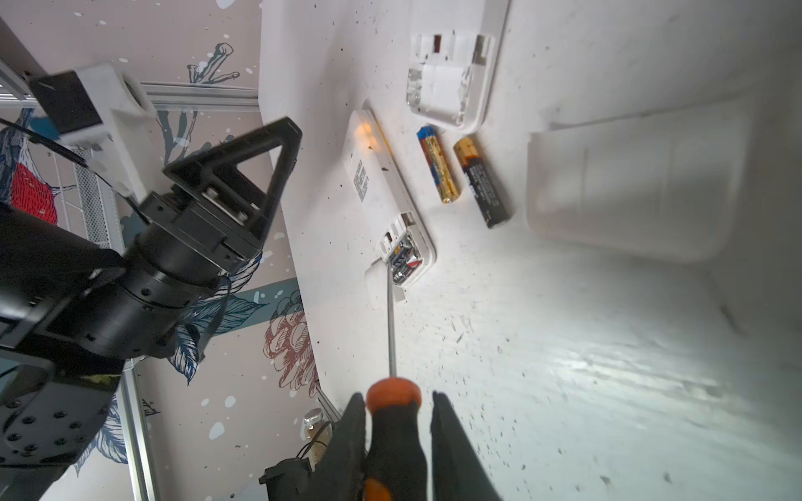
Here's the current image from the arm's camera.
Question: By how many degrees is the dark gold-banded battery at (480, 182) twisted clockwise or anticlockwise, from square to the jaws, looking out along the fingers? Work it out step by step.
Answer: Ends: upper (461, 139); lower (499, 224)
Axis, lower to upper (right, down, forward): x=-0.34, y=-0.91, z=0.22
Fingers: x=-0.01, y=-0.46, z=0.89
Result: 25° anticlockwise

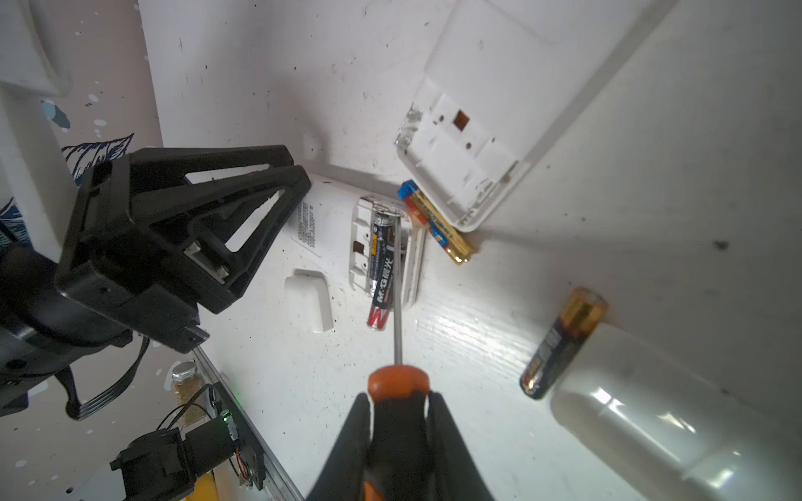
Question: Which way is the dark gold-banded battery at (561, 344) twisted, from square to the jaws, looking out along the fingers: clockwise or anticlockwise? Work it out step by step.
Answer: Ends: lower (526, 394); upper (596, 293)
Axis, upper to lower (right, down, forward): x=-0.27, y=0.85, z=0.45
Fingers: x=-0.01, y=-0.46, z=0.89
Result: Clockwise

